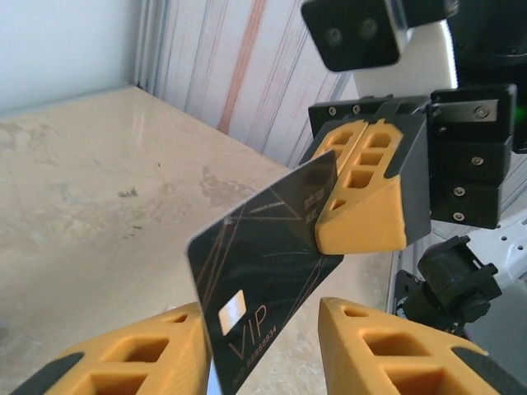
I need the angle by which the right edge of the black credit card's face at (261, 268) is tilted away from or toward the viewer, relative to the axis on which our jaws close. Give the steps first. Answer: Normal (right, down, forward): [0.82, 0.11, -0.56]
Line between the fingertips: [1.00, 0.01, 0.00]
Result: Away by 55°.
